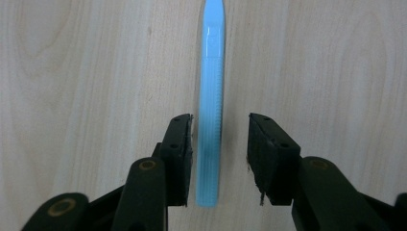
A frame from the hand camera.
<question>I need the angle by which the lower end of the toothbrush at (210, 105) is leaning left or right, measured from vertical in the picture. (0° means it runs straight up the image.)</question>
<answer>left by 2 degrees</answer>
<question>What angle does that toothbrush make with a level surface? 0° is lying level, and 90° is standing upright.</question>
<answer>1 degree</answer>
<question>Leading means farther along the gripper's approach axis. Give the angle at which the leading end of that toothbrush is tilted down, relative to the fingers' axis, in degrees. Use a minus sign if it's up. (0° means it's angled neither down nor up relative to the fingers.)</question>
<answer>-74</answer>
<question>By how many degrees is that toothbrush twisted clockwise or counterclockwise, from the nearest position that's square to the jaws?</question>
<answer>clockwise by 2 degrees</answer>
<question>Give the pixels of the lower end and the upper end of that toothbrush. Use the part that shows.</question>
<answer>(205, 206) and (214, 0)</answer>
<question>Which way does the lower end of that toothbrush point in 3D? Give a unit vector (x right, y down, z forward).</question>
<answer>[-0.04, 1.00, 0.03]</answer>
